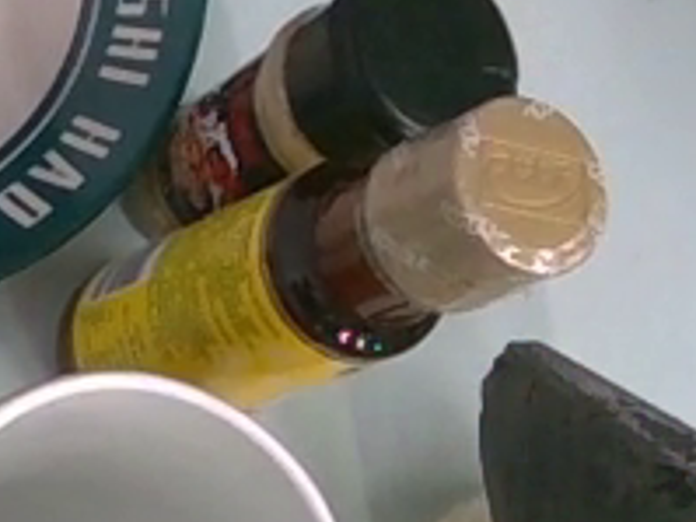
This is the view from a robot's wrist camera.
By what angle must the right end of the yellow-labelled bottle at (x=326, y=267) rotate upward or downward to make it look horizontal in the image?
Turn it down by 19 deg

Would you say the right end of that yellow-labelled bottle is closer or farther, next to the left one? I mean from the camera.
Closer

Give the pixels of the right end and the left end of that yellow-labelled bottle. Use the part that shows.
(x=601, y=169) and (x=63, y=360)

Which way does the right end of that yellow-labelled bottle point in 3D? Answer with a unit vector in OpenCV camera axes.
[0.59, -0.21, -0.77]

